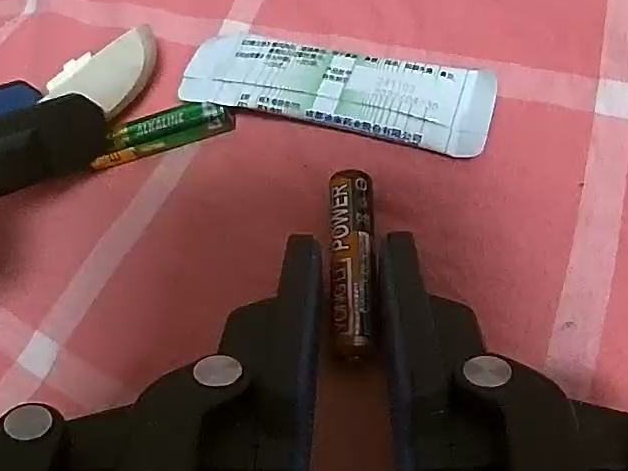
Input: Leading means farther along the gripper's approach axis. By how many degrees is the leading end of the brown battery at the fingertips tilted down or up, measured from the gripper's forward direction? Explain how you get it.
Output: Ends: upper (350, 169); lower (353, 360)
Axis, lower to upper (right, down, forward): x=0.02, y=-0.86, z=0.51
Fingers: x=0.04, y=-0.47, z=0.88
Result: 31 degrees up
